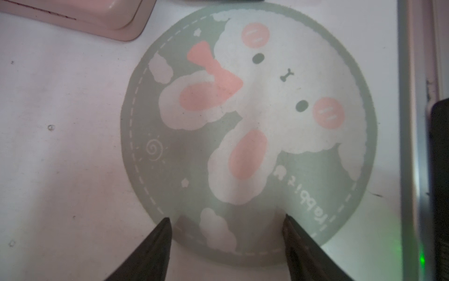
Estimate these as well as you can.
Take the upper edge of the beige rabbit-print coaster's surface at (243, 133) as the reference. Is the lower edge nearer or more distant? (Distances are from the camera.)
nearer
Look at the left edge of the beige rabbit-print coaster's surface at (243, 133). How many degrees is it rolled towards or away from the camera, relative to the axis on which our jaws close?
away by 4°
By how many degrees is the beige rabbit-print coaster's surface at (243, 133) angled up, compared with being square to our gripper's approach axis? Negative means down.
37
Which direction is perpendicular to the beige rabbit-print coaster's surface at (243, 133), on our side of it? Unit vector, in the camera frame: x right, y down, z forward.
[-0.07, -0.16, -0.98]
